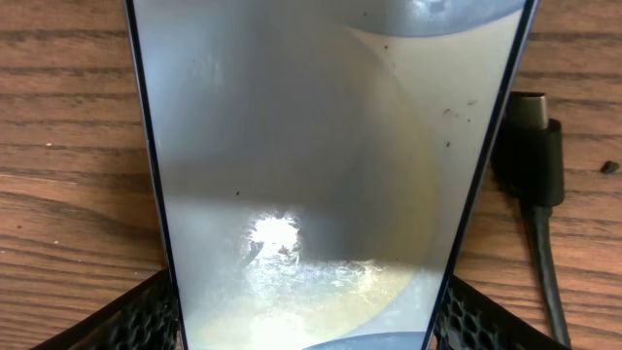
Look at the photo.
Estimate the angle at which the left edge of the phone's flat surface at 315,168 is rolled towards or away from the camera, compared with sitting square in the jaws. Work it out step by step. Normal (right, down, forward): x=-0.05, y=0.42, z=-0.91
Line between the fingertips: x=1.00, y=0.01, z=0.00
Result: 2 deg away
